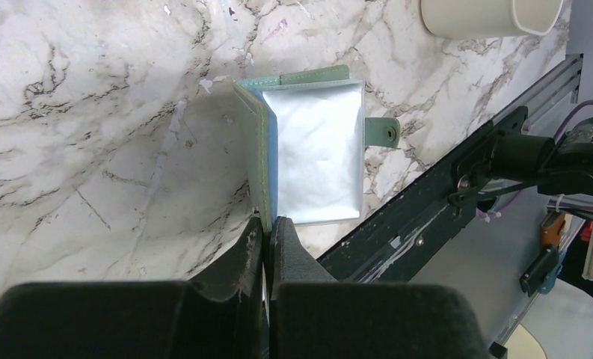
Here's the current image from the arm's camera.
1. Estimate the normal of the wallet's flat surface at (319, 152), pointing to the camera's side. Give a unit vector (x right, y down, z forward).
(0.30, 0.31, -0.90)
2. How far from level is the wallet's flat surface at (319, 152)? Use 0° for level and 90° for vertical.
20°
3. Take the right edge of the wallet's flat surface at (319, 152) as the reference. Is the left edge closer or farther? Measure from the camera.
Closer
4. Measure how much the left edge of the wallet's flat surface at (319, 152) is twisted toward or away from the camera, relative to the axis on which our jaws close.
Toward the camera by 15°
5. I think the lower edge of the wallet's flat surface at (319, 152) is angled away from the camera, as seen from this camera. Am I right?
Yes
